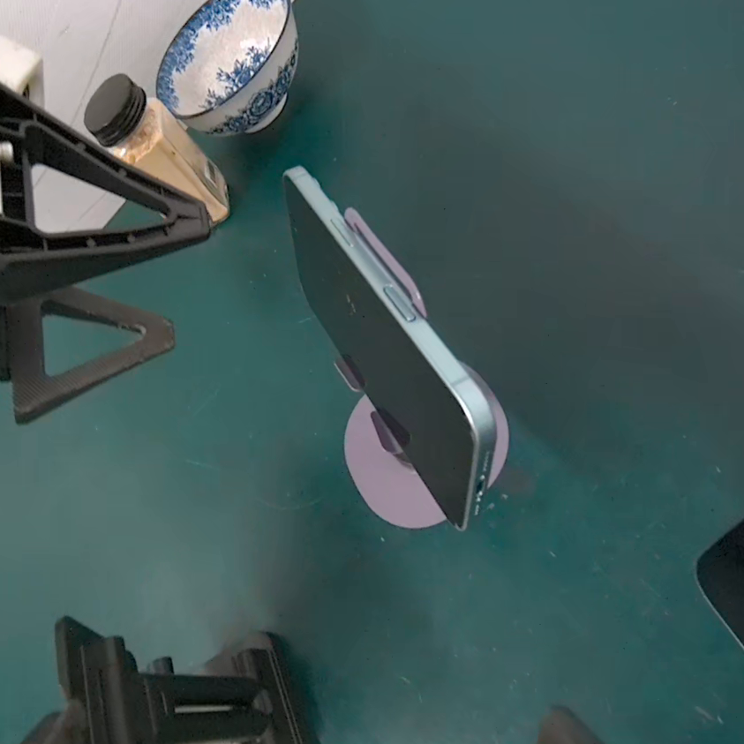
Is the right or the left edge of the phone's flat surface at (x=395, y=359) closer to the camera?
The right edge
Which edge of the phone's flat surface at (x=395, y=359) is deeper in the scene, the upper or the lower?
The lower edge
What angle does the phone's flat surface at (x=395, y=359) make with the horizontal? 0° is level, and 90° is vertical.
66 deg
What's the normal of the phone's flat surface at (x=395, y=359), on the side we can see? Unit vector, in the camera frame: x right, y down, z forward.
(-0.88, 0.38, -0.28)
